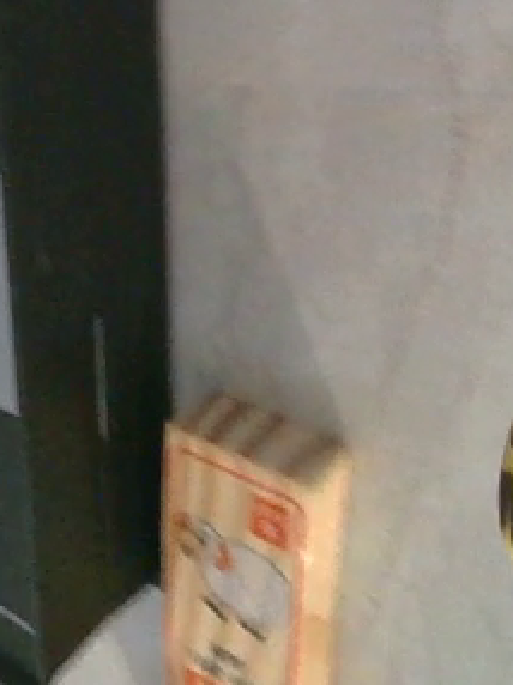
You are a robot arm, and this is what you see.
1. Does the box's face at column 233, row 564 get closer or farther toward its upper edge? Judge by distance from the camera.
Closer
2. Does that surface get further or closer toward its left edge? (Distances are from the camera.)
Further
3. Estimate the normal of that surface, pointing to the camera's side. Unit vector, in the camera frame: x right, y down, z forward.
x=-0.49, y=0.39, z=-0.78
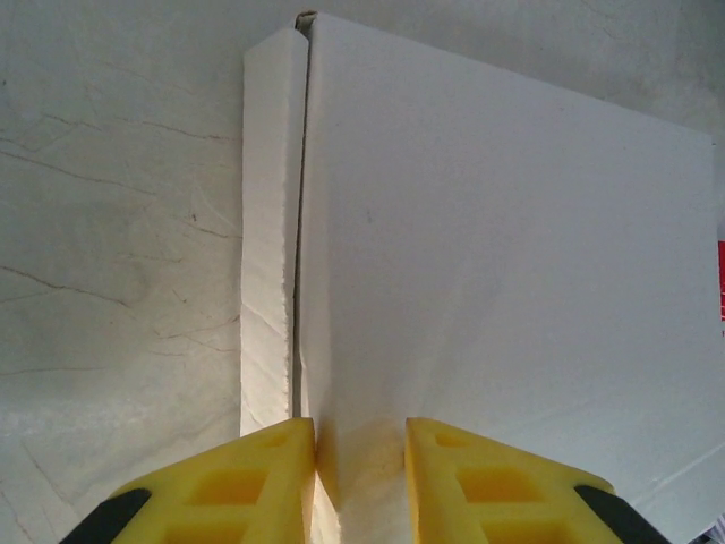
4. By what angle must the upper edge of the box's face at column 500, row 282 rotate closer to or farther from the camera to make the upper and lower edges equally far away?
Turn it farther from the camera by 4°
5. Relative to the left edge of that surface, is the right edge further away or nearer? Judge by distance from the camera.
Further away
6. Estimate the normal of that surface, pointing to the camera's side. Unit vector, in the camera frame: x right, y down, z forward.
x=0.55, y=0.02, z=-0.83
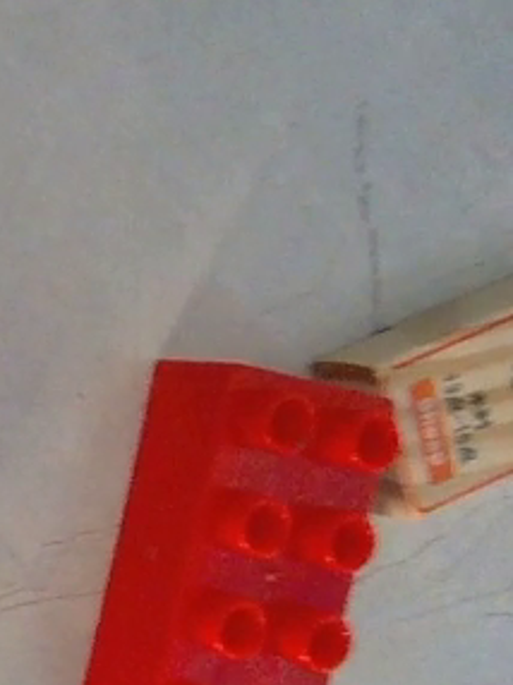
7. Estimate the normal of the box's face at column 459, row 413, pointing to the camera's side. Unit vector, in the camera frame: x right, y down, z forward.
x=0.65, y=-0.01, z=-0.76
